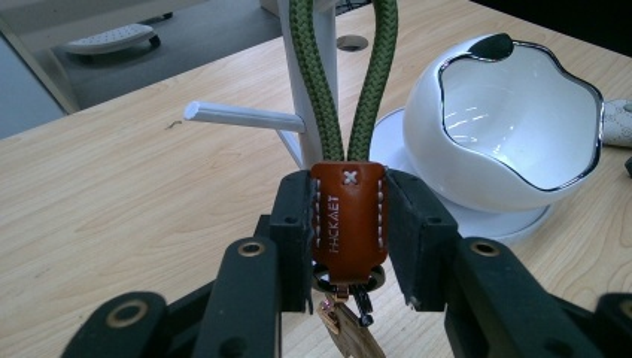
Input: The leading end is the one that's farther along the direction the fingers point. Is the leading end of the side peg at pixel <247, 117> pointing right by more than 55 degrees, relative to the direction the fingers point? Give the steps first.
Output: Ends: right <305, 125>; left <184, 108>
Axis, left to right (right, down, forward): (0.69, -0.02, 0.73)
Fingers: (0.00, -0.30, 0.95)
Result: no
